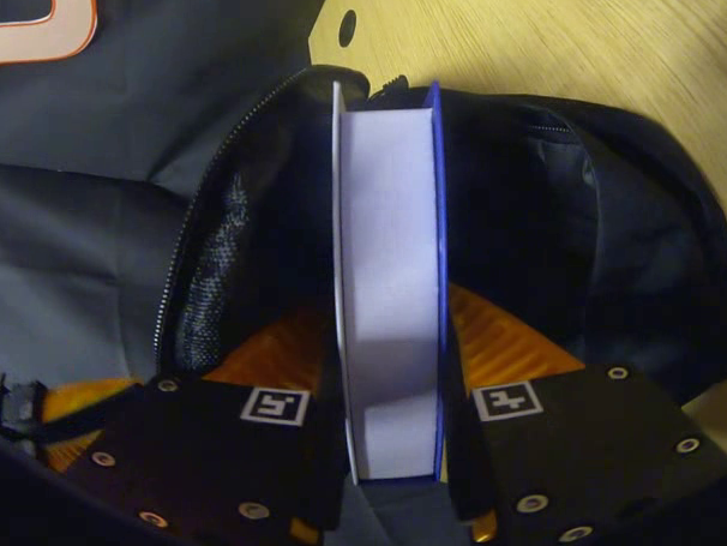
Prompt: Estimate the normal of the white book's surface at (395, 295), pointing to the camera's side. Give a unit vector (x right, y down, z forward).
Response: (-0.05, 0.12, -0.99)

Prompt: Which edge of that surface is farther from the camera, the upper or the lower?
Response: lower

